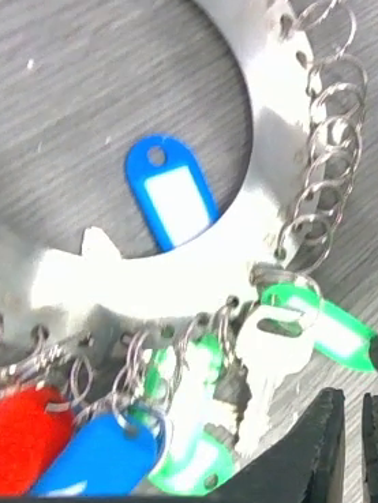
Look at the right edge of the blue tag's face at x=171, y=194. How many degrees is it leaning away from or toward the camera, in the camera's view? Away by 16 deg
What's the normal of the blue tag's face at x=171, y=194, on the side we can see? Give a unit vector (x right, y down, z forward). (0.30, -0.05, -0.95)
